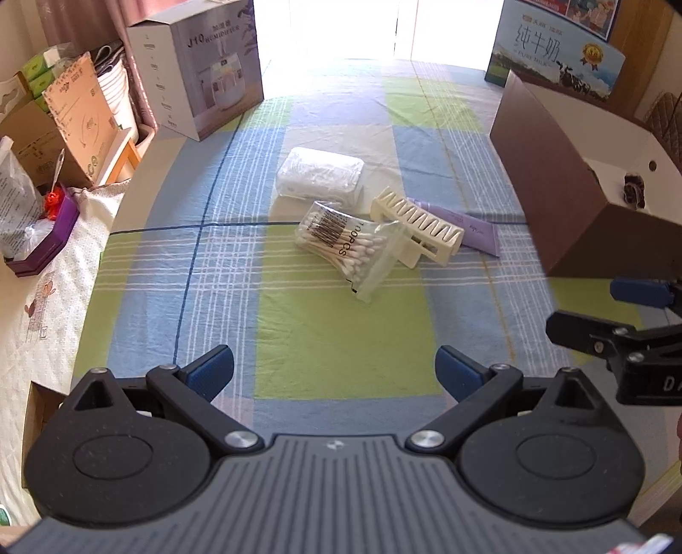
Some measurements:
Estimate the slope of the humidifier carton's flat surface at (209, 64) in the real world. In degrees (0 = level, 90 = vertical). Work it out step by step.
Normal (right, down, forward): (0.82, 0.52, -0.25)
Up: (0.03, -0.50, -0.87)
Result: 89 deg

